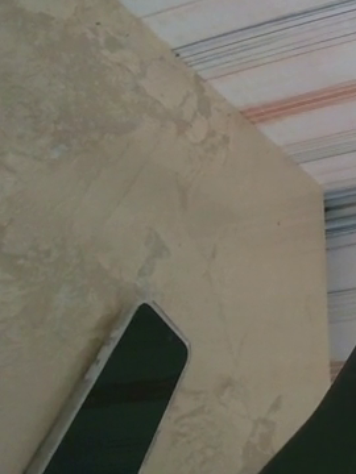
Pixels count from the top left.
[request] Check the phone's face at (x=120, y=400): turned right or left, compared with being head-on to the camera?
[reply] Right
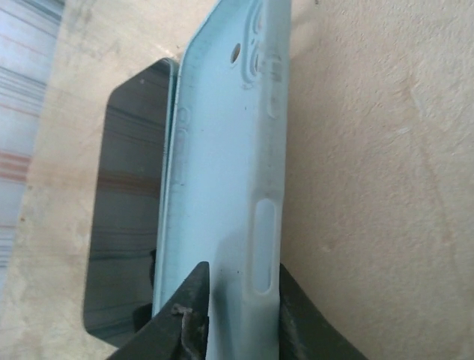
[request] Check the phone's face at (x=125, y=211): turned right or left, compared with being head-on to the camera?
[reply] Left
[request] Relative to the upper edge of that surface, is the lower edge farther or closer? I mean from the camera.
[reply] Closer
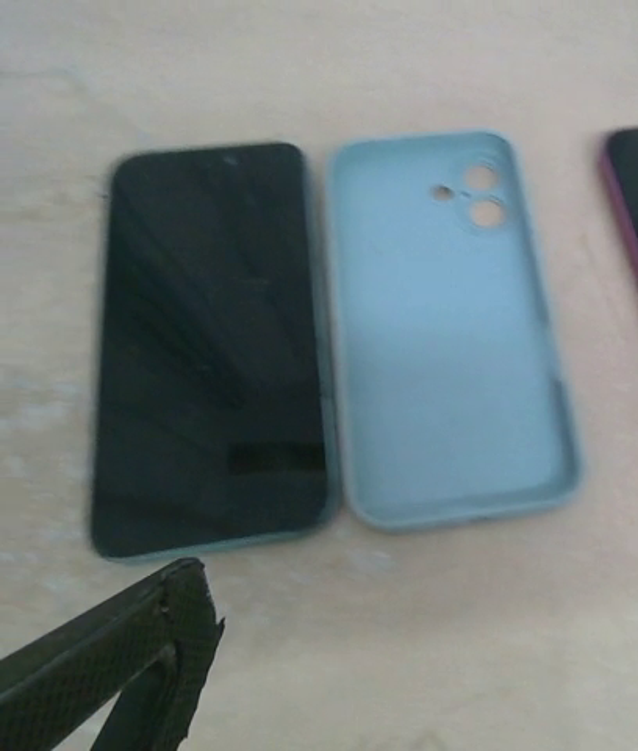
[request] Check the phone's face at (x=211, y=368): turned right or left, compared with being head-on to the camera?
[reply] Left
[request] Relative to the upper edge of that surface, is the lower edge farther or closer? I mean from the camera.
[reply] Closer
